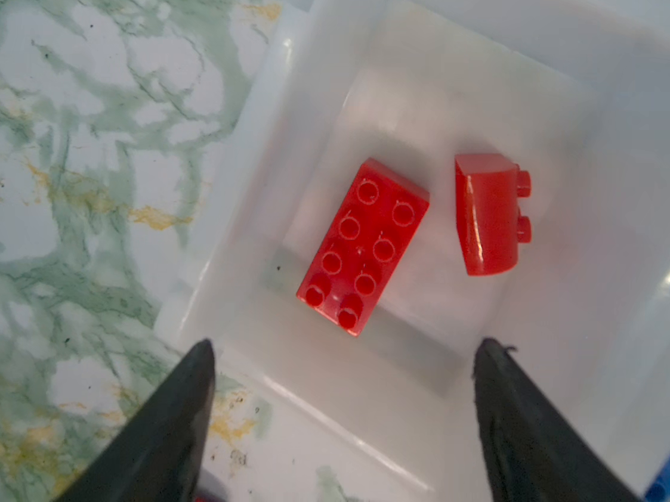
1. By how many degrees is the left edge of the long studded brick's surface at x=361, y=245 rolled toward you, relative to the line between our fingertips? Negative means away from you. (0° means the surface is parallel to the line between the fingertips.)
-12
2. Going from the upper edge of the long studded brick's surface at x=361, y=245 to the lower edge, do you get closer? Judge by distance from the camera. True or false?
False.
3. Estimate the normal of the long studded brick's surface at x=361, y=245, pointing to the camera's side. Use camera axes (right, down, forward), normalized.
(-0.21, 0.31, -0.93)
